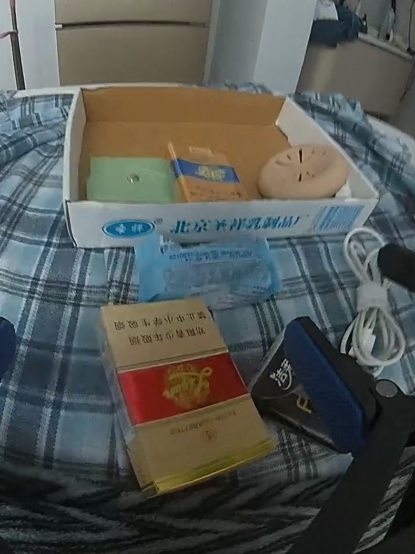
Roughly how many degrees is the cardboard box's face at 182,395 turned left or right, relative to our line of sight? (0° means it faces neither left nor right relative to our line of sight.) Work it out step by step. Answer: Normal (right, down, forward): x=0.32, y=-0.68, z=-0.66
Result: 18 degrees right
